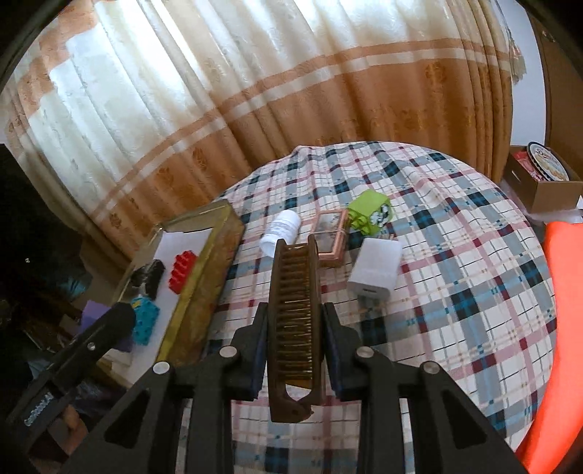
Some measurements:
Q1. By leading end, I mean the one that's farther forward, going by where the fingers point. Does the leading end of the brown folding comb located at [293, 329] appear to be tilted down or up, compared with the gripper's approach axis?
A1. up

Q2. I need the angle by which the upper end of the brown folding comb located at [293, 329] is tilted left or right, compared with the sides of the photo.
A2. 2 degrees right

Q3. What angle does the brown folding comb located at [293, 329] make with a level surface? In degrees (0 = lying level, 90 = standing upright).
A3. 7 degrees

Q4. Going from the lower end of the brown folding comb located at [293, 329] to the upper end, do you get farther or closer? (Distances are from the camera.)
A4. farther

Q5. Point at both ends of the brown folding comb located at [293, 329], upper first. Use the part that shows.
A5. [296, 234] and [290, 422]

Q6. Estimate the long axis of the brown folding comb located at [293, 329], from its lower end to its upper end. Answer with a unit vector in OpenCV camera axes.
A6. (0.04, -0.78, 0.62)

